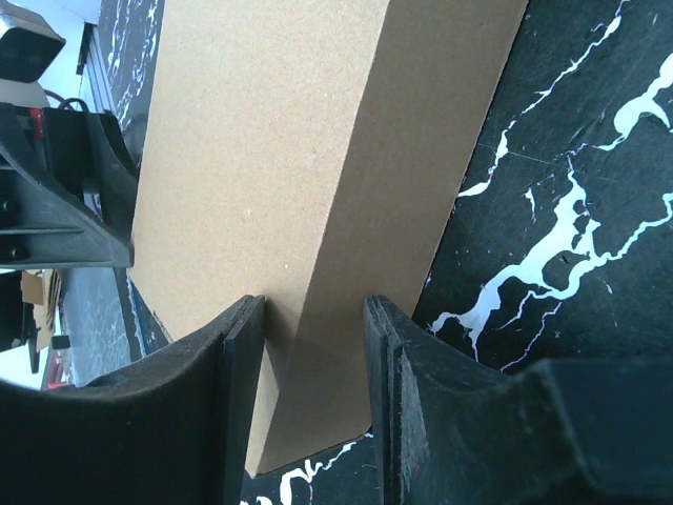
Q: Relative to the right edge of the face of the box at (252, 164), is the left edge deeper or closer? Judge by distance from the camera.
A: Deeper.
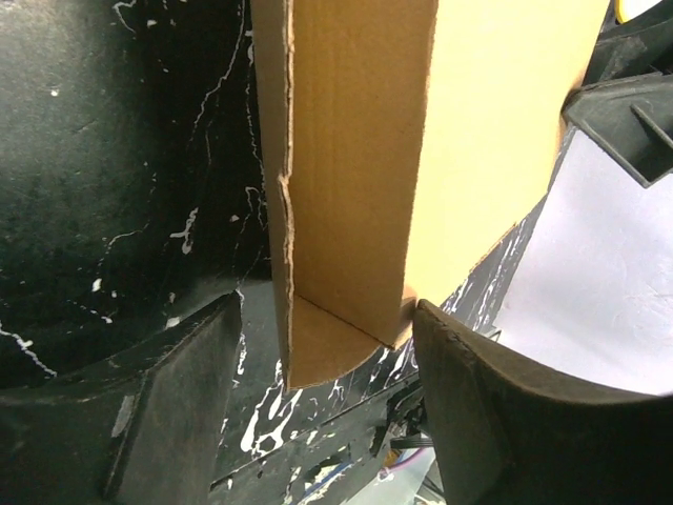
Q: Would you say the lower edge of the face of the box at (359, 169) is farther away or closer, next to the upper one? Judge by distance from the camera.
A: Farther away.
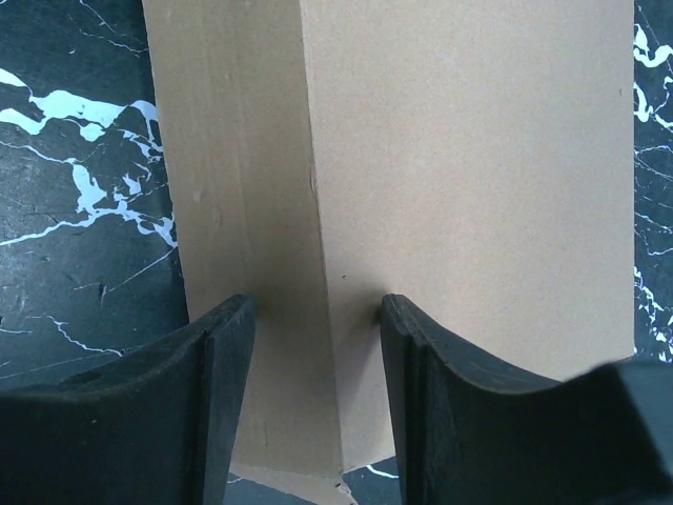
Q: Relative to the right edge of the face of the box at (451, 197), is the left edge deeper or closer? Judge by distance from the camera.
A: Closer.
